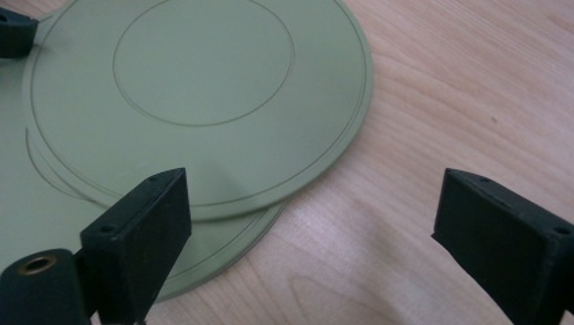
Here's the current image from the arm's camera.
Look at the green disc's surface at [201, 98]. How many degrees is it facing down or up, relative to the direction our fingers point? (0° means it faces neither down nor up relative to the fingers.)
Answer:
Up by 40°.
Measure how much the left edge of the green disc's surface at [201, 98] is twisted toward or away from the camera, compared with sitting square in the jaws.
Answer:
Toward by 3°.
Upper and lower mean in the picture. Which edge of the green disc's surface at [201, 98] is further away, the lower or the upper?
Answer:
Upper.
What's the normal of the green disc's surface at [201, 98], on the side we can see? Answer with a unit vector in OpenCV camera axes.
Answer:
[0.07, -0.37, -0.92]
